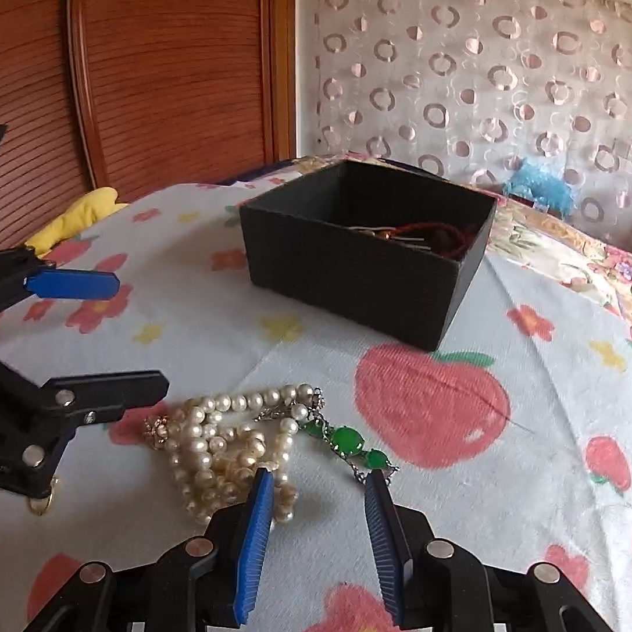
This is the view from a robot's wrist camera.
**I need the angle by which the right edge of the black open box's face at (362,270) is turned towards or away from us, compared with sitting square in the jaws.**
towards us by 32°

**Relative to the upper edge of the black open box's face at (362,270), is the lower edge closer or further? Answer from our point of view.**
further

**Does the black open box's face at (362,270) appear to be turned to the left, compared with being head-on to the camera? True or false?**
true

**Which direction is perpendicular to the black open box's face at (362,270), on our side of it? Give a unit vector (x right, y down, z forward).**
[-0.53, 0.55, -0.65]

